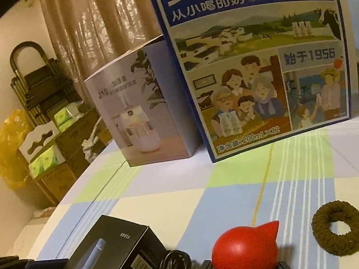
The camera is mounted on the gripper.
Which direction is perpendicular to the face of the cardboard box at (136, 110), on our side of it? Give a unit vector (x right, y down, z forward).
x=-0.40, y=0.49, z=-0.77
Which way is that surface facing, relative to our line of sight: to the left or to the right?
To the left.
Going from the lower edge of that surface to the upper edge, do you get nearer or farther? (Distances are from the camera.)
Nearer.
